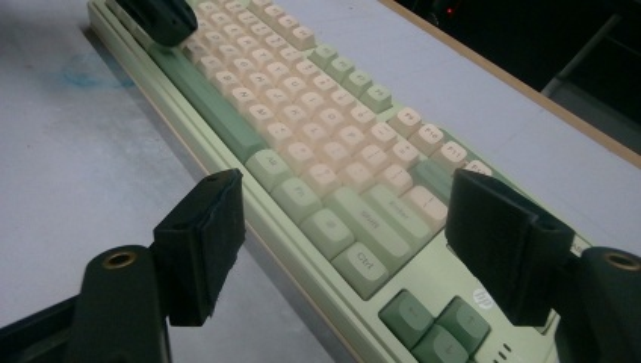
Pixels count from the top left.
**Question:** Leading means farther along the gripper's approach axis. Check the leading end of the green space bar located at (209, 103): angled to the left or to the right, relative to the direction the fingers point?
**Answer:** Left

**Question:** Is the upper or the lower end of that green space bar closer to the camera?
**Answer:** Lower

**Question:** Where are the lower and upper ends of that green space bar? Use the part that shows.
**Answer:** (256, 155) and (155, 42)

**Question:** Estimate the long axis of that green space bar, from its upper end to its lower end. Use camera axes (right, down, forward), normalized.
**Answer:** [0.65, 0.67, -0.37]

